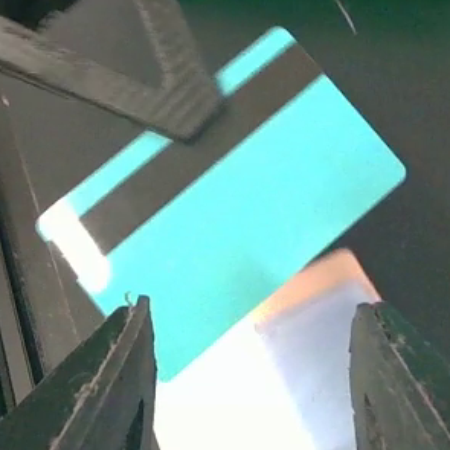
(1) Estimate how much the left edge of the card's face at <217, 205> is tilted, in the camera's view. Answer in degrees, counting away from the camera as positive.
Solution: 2
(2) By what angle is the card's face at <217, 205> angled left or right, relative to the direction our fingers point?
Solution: right by 1°
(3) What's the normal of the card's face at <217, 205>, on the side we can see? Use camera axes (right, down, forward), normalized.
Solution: [-0.03, 0.02, -1.00]
